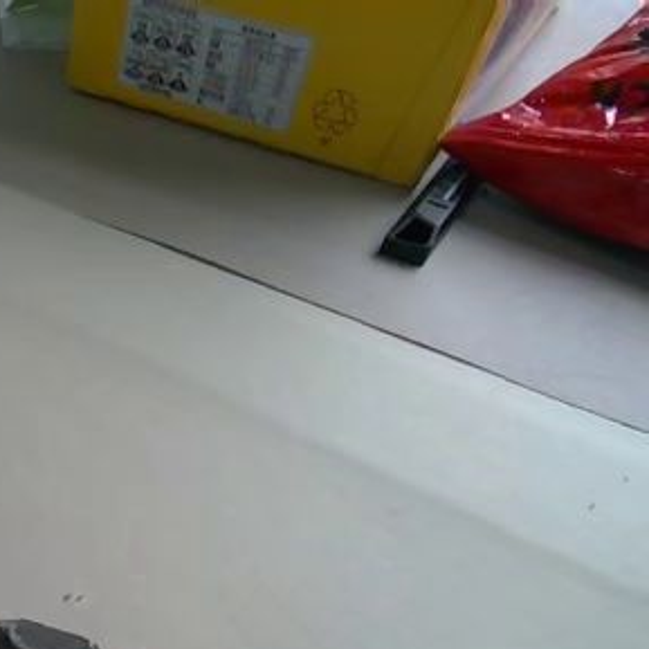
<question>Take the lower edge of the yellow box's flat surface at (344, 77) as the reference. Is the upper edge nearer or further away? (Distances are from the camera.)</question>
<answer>Nearer</answer>
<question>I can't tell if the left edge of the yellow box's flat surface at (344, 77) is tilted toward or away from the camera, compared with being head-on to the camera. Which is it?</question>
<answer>Away from the camera</answer>
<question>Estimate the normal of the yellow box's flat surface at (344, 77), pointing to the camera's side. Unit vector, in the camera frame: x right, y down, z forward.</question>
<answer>(-0.26, 0.41, -0.87)</answer>
